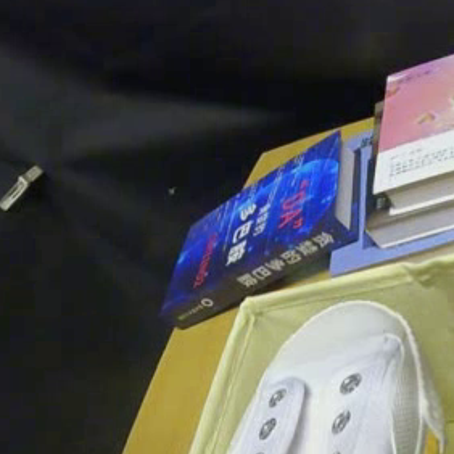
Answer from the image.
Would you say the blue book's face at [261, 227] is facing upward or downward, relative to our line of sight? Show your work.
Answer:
Normal (right, down, forward): [-0.76, -0.55, -0.35]
Result: up
